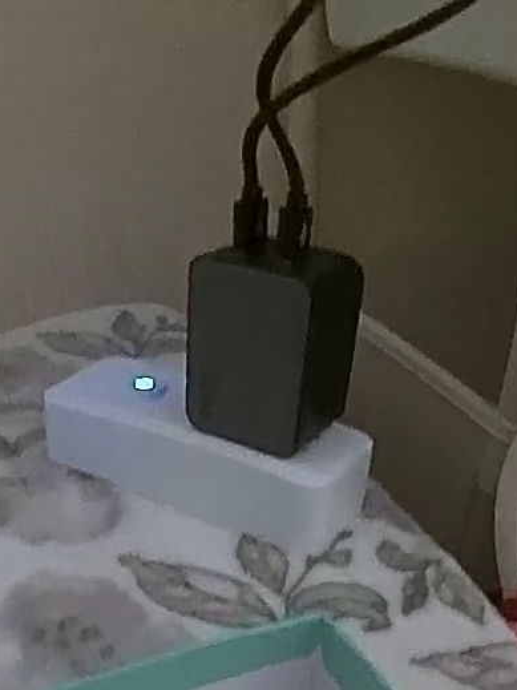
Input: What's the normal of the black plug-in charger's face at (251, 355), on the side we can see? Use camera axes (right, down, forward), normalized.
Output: x=-0.43, y=0.31, z=-0.85
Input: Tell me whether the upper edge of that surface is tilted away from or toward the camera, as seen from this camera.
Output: toward
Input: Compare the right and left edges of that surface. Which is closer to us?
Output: right
